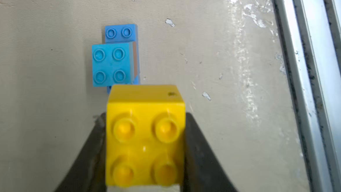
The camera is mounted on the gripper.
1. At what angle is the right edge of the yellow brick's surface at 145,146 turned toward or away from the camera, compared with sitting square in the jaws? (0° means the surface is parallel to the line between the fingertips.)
5 deg away from the camera
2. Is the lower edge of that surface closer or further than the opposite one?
Further
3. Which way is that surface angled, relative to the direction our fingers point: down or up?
Up
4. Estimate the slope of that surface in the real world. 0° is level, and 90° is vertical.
10 deg
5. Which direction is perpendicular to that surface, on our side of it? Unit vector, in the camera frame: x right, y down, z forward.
(0.19, 0.34, -0.92)
